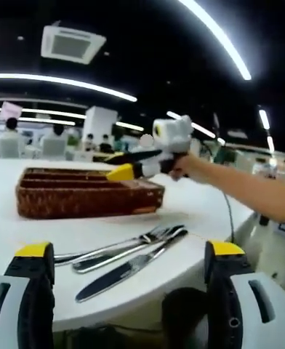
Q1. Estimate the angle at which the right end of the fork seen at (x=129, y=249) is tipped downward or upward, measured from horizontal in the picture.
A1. 21° up

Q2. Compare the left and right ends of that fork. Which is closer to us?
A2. left

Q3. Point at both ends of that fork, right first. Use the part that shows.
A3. (x=183, y=225) and (x=72, y=267)

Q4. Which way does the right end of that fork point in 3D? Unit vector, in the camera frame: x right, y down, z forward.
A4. [0.70, 0.00, 0.72]

